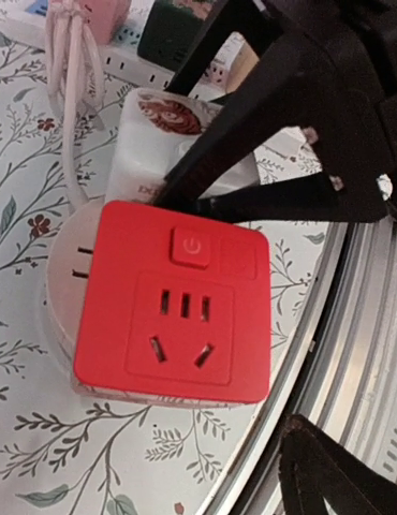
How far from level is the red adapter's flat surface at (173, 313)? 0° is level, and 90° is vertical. 3°
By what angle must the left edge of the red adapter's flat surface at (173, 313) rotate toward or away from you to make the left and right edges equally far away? Turn it 18° away from me
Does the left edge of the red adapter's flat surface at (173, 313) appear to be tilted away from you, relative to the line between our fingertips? No
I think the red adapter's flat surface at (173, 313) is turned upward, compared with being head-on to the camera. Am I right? Yes
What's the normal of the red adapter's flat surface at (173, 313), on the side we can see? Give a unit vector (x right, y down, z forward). [0.36, -0.38, -0.85]
